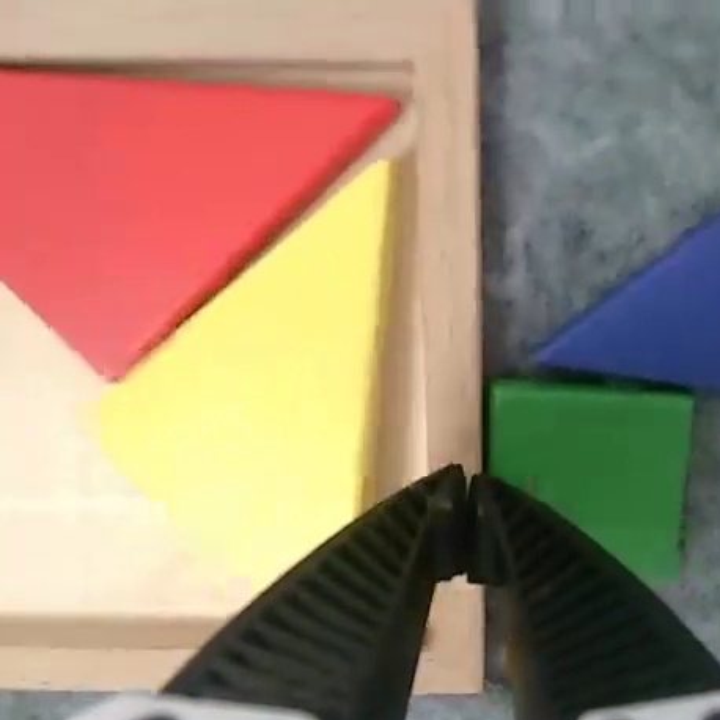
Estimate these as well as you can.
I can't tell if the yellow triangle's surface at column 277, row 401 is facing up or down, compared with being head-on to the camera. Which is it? down
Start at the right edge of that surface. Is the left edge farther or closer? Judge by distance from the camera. farther
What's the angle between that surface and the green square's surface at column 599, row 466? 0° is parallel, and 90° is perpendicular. 1 deg
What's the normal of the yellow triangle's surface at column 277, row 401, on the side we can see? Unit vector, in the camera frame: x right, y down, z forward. (-0.26, 0.20, -0.95)
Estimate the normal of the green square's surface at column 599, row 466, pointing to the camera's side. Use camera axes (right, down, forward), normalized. (-0.24, 0.21, -0.95)
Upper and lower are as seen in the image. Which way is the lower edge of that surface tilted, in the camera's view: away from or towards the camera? away
